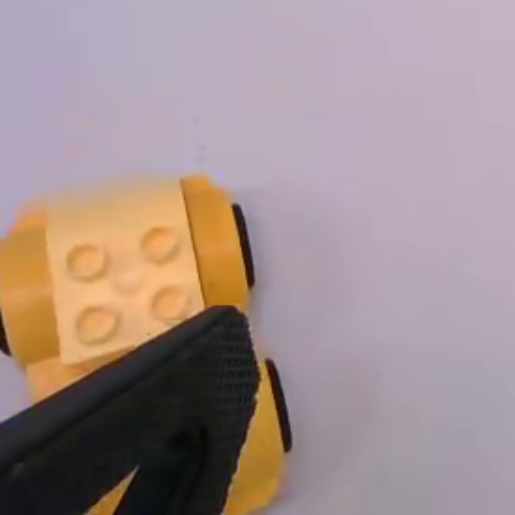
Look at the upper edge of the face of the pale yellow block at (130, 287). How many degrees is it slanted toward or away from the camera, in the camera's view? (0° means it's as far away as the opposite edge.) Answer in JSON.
{"direction": "away", "degrees": 13}
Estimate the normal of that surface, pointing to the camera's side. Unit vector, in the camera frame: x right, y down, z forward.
x=0.06, y=-0.25, z=-0.97
